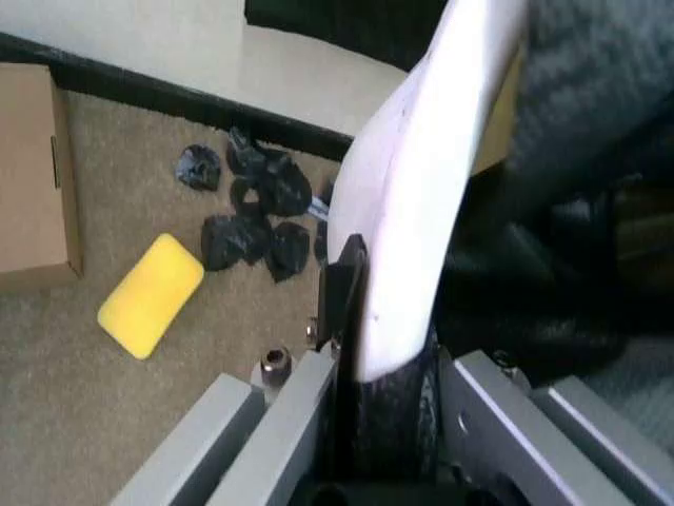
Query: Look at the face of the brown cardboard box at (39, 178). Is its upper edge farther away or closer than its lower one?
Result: farther away
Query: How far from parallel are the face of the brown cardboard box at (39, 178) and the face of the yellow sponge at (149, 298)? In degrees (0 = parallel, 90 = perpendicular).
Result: 6°
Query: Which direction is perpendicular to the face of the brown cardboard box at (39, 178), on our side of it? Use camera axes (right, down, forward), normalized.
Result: (0.42, -0.32, -0.85)
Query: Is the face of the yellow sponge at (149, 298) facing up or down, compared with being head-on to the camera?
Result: up
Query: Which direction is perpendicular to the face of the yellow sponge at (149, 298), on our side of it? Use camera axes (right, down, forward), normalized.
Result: (0.47, -0.23, -0.85)
